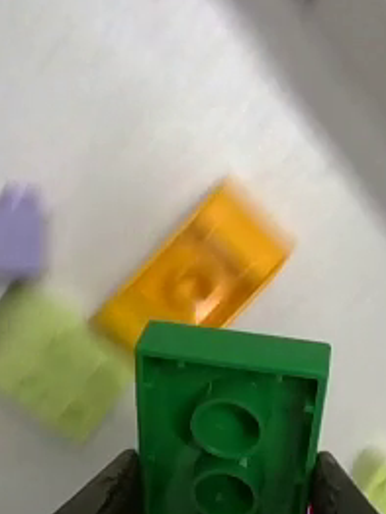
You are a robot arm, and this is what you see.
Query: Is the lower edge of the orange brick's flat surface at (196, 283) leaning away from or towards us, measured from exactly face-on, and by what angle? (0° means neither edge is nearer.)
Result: 3 deg away
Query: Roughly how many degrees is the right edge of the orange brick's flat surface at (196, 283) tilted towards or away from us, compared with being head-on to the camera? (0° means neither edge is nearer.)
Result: 4 deg away
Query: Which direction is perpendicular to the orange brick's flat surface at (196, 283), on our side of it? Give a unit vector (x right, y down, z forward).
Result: (0.06, 0.01, -1.00)
